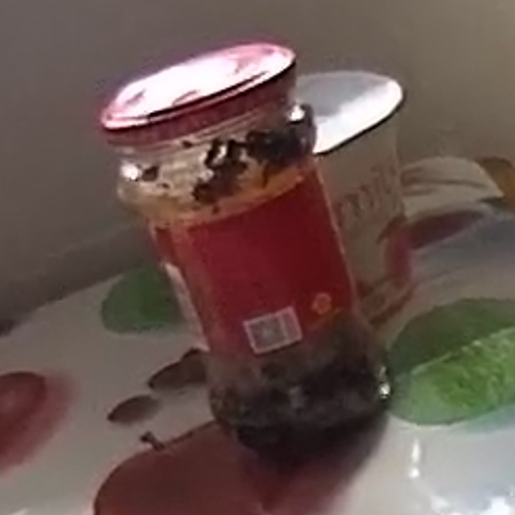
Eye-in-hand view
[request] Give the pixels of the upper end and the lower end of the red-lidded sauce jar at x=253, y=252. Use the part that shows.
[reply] x=185, y=60 and x=322, y=445
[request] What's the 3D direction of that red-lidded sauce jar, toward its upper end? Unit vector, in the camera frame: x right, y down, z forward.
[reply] x=-0.31, y=-0.88, z=-0.36
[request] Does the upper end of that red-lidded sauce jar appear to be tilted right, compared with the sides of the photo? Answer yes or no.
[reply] no
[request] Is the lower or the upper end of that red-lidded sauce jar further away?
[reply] lower
